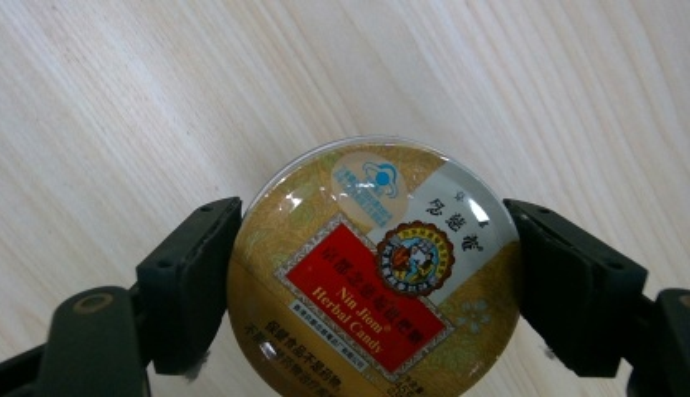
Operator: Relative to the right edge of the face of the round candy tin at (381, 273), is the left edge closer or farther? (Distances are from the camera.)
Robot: Closer.
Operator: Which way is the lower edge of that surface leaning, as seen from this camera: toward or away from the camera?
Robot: Away from the camera.
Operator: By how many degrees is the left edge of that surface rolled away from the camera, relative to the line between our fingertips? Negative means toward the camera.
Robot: -3
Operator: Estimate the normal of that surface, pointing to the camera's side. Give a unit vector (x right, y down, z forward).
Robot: [0.07, 0.18, -0.98]
